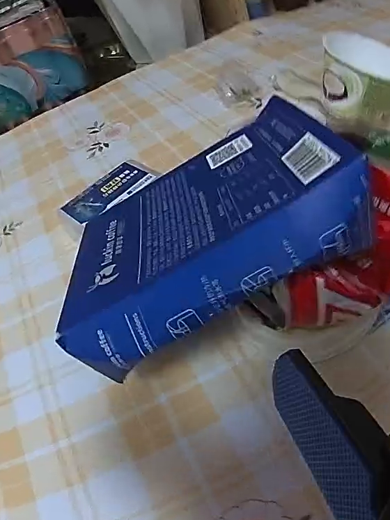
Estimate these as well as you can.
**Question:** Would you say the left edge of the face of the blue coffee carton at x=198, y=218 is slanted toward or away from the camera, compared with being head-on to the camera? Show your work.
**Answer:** Normal (right, down, forward): (-0.51, -0.70, -0.50)
Result: Away from the camera

